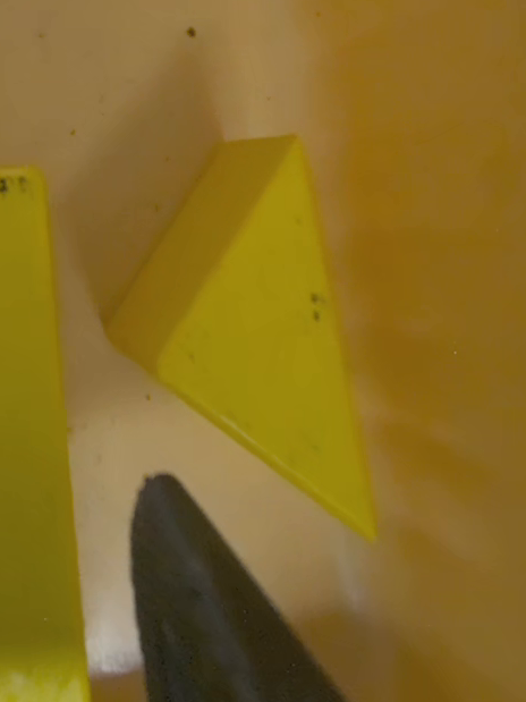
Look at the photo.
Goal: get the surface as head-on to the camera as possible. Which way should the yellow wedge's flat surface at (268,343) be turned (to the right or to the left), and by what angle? turn it left by 28 degrees
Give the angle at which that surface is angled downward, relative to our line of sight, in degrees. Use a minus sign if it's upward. 14
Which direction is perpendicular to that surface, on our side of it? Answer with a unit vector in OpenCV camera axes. [0.45, 0.22, -0.87]
